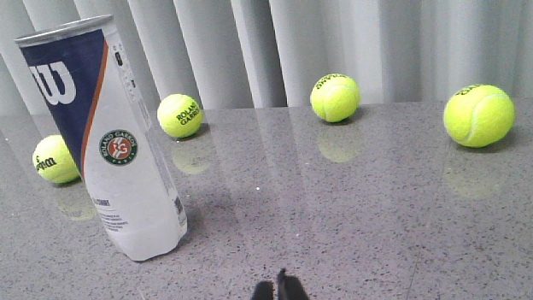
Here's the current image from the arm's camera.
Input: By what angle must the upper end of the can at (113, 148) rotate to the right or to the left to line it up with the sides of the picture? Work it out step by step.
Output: Ends: upper (62, 24); lower (157, 256)
Result: Turn it 22 degrees right.
